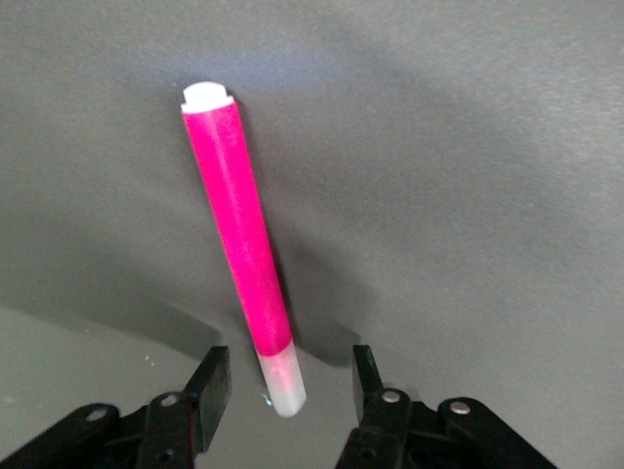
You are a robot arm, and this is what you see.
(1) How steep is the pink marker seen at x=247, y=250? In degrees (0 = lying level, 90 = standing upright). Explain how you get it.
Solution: Ends: upper x=203, y=82; lower x=291, y=415
Axis, lower to upper (right, down, forward): (-0.15, -0.87, -0.47)
Up: (-0.06, 0.47, -0.88)
Result: 1°.
